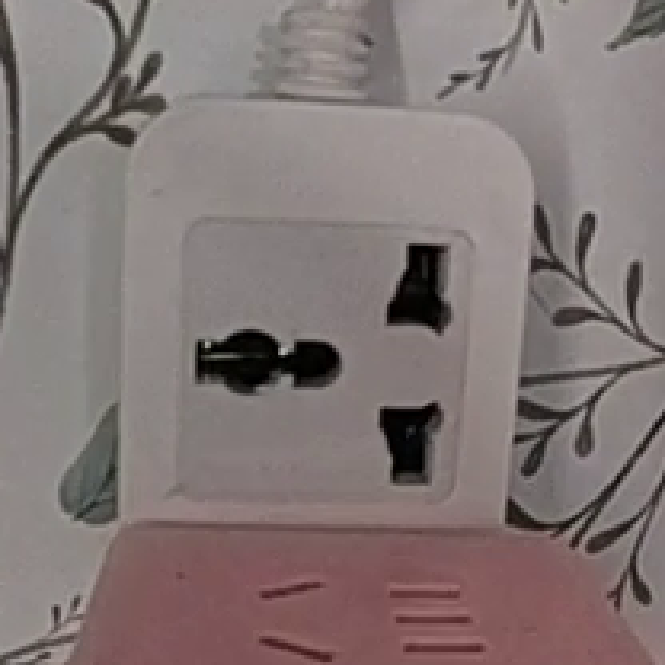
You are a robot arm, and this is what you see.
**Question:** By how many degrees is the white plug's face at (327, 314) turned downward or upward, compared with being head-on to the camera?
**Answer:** Downward by 10 deg.

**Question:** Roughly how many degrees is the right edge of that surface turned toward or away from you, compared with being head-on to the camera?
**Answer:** Away from me by 7 deg.

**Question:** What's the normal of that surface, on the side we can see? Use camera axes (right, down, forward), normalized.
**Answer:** x=0.12, y=0.18, z=-0.98

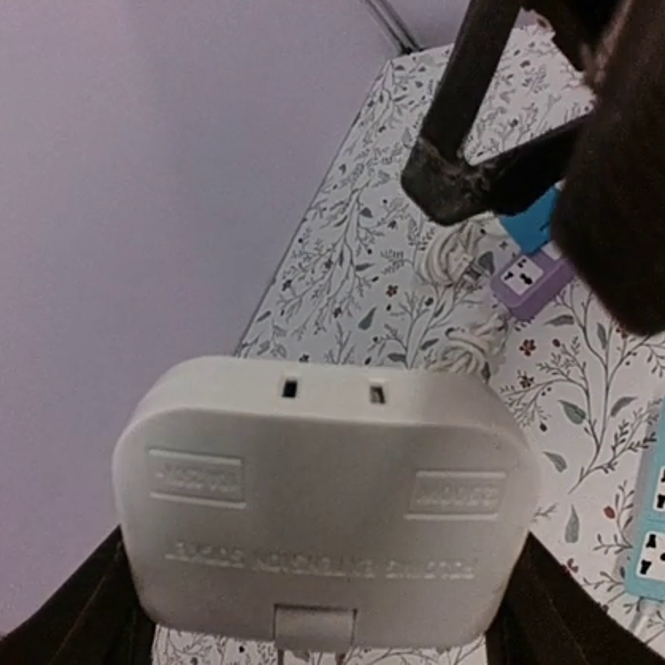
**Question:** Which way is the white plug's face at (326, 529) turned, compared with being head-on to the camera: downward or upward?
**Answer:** Downward.

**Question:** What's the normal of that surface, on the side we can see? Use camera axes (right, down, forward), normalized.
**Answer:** x=-0.04, y=0.32, z=-0.95

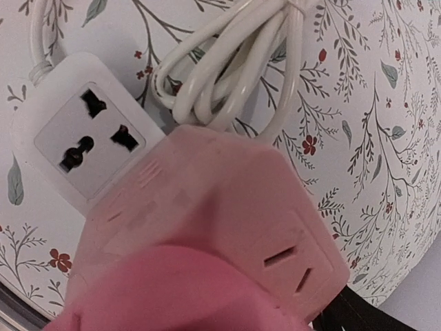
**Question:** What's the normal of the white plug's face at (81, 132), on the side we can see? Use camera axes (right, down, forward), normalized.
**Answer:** x=0.39, y=0.26, z=-0.88

